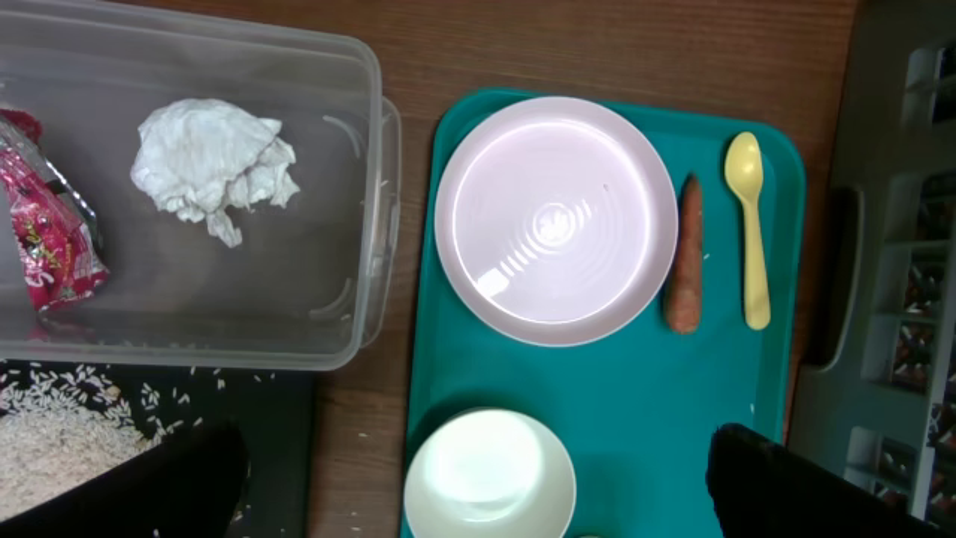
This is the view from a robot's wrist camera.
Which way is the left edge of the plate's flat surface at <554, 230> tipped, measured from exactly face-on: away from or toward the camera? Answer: Toward
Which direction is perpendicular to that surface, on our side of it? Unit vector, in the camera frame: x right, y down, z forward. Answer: x=0.11, y=0.03, z=-0.99
